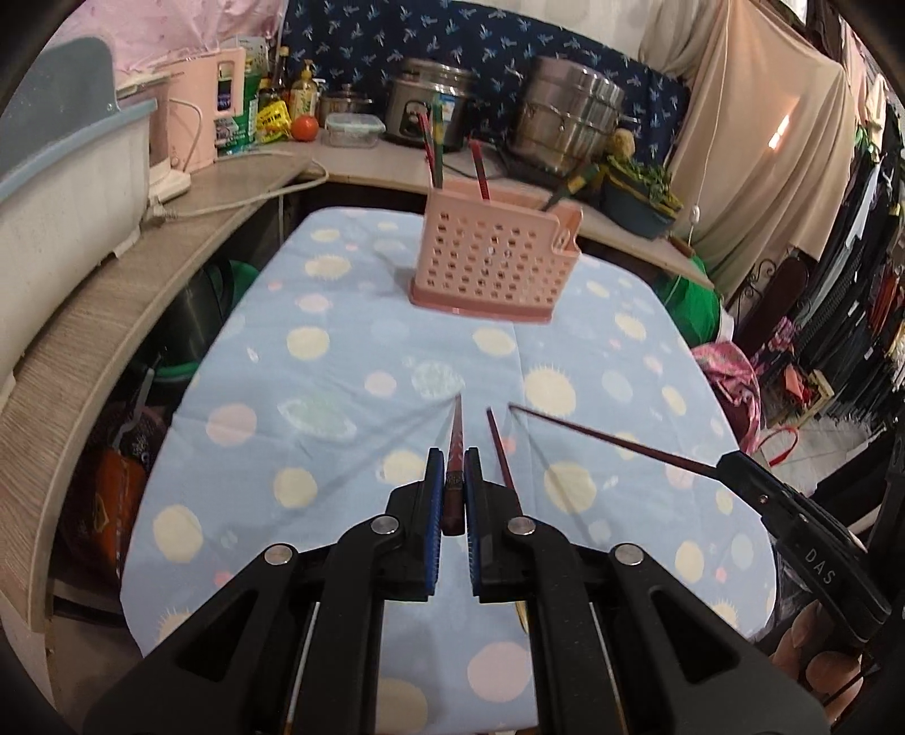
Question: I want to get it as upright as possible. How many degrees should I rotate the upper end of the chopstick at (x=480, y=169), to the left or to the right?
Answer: Turn it right by 23 degrees.

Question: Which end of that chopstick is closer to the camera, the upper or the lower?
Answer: Upper.

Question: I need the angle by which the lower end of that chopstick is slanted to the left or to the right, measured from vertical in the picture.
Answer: Right by 12 degrees.

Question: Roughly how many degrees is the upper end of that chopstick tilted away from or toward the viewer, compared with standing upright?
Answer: Toward by 22 degrees.

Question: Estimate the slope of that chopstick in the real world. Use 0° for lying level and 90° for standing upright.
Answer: 60 degrees.

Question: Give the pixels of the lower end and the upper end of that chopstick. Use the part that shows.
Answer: (x=486, y=200) and (x=473, y=138)

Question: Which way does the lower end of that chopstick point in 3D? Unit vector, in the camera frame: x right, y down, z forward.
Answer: (0.21, 0.41, 0.89)

